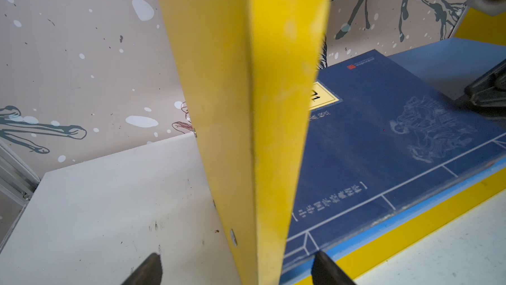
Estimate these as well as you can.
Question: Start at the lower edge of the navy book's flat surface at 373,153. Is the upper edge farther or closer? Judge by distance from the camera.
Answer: farther

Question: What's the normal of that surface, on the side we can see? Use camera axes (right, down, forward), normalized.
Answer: x=-0.04, y=-0.66, z=-0.75

